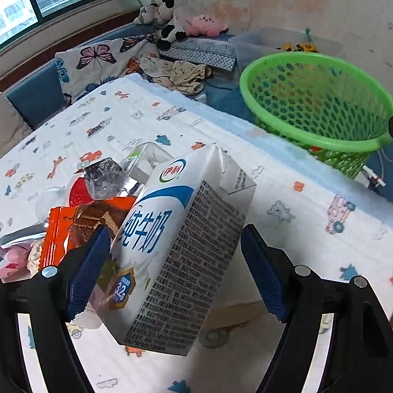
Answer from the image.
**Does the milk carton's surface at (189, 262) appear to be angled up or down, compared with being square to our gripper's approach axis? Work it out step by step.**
Normal (right, down, forward): (0.62, -0.06, -0.78)
Fingers: (-0.11, -0.37, 0.92)
Result: Up.

